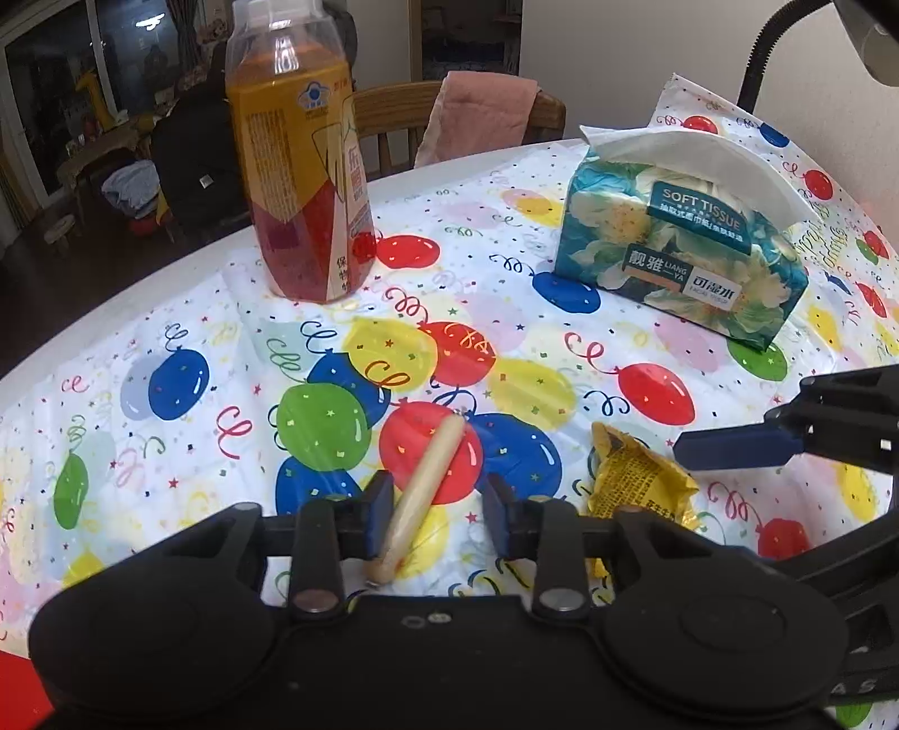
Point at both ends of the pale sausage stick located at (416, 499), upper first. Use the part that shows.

(457, 414) and (375, 584)

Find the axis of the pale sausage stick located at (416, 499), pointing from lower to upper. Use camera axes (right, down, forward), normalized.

x=0.35, y=-0.64, z=0.69

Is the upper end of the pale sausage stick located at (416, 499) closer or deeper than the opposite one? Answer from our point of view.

Deeper

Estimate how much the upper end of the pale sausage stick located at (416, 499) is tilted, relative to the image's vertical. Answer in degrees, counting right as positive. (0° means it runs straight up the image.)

26

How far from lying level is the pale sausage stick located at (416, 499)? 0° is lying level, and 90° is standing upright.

6°

